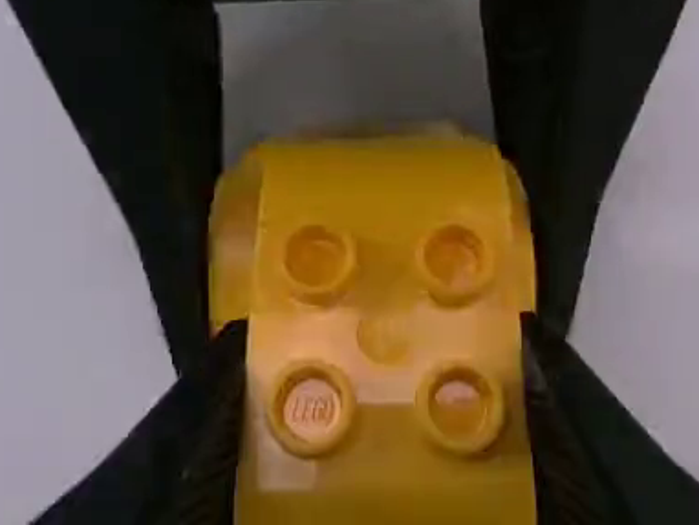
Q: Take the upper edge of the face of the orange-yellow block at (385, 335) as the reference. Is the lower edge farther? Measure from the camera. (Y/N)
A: N
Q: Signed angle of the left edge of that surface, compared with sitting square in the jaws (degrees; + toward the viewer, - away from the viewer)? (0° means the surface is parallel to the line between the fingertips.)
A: 2
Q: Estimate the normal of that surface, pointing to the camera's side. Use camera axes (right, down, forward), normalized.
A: x=-0.02, y=-0.25, z=-0.97
